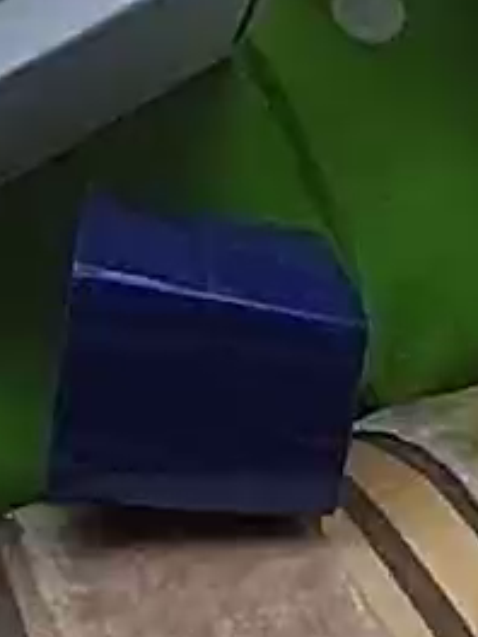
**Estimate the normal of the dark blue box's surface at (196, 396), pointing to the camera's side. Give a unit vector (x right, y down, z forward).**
x=0.10, y=0.40, z=-0.91

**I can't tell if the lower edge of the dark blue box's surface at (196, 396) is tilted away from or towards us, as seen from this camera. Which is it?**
away

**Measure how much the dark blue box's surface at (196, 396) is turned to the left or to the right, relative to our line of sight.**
5° right

